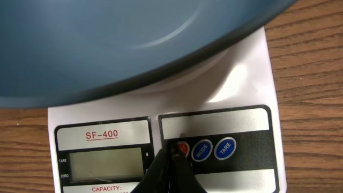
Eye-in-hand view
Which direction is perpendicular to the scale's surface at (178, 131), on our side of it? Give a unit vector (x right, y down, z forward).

x=-0.11, y=-0.03, z=-0.99

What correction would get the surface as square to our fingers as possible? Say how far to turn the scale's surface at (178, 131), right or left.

Turn it right by 7°.

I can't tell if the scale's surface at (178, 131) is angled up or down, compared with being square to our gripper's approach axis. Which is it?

Up.

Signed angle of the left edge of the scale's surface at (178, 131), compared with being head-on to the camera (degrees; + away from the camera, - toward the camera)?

4

